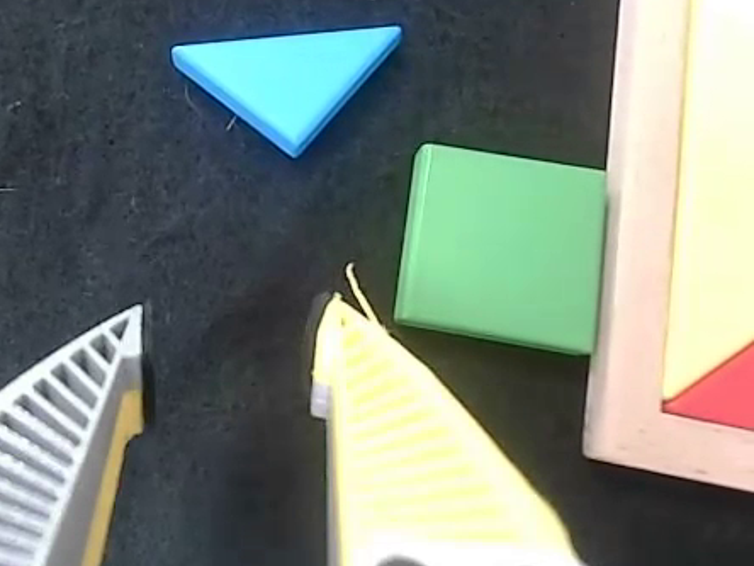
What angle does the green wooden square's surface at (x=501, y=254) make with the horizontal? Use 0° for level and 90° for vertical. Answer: 2 deg
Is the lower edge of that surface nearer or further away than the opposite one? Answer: nearer
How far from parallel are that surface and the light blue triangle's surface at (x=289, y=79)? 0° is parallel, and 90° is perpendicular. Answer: 5 deg
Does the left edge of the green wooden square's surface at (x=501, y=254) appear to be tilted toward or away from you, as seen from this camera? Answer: toward
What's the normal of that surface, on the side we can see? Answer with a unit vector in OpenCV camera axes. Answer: (0.15, -0.11, -0.98)
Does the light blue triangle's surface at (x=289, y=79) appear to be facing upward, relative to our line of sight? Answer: yes
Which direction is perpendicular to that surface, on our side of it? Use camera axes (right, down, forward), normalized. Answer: (0.10, -0.19, -0.98)
